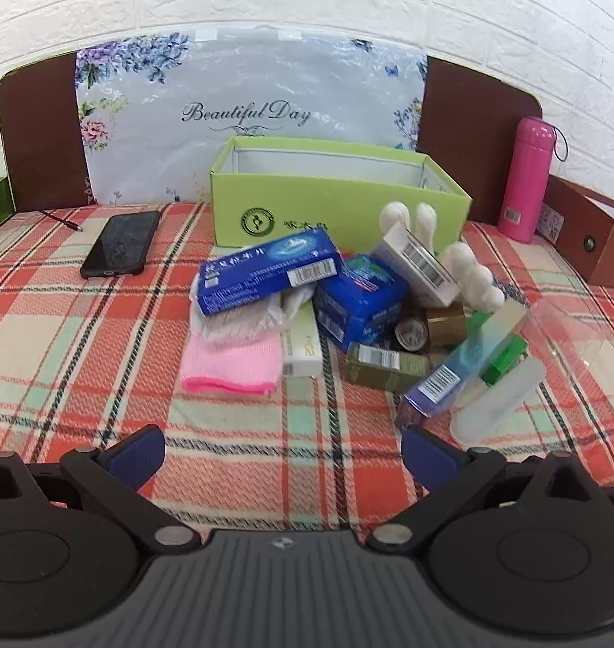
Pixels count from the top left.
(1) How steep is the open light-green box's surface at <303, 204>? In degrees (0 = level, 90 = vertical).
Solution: 88 degrees
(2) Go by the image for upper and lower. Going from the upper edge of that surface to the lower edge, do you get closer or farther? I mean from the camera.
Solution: farther
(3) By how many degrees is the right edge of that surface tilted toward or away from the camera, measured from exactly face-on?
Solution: 1 degree toward the camera
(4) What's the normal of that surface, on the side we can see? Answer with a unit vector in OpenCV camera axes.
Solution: [-0.02, 0.64, -0.76]
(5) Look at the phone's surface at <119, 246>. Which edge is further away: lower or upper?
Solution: the upper edge
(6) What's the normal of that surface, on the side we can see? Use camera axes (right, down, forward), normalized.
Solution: [0.10, -0.74, -0.67]
